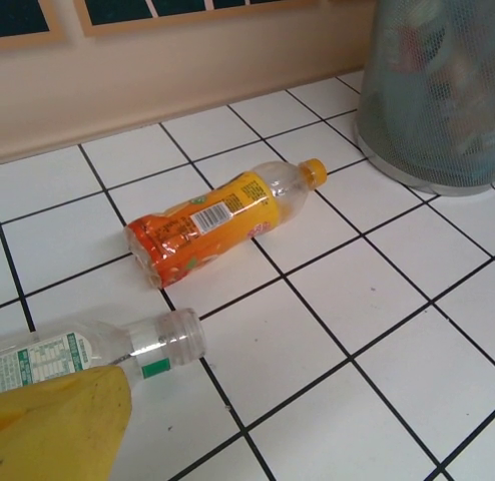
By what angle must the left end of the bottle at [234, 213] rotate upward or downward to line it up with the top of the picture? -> turn it up by 29°
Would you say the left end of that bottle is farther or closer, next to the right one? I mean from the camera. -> closer
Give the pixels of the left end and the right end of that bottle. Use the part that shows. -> [139, 265] and [323, 165]
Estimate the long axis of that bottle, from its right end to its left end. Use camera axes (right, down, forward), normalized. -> x=-0.79, y=0.48, z=-0.38
